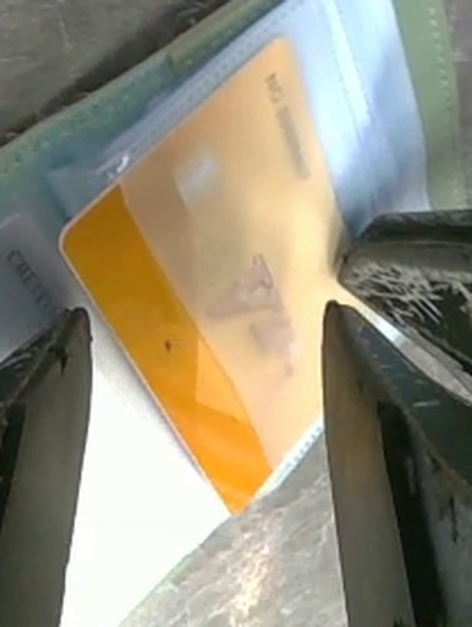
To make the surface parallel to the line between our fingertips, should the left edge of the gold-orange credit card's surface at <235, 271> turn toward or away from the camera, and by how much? turn it away from the camera by 39°
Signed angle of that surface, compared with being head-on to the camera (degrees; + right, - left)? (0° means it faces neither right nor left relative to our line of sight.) 44
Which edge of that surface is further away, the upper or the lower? lower
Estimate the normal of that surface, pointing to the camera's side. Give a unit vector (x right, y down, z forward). [0.65, 0.37, -0.66]
